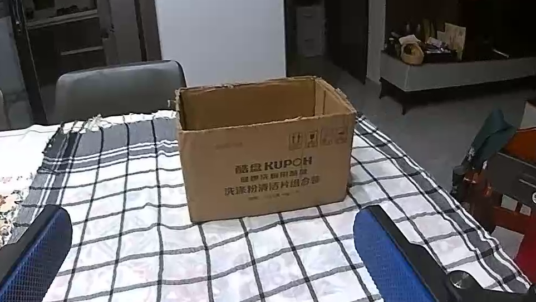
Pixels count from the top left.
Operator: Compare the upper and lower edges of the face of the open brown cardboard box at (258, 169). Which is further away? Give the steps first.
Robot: Normal (right, down, forward): x=0.22, y=0.53, z=-0.82
Result: The lower edge.
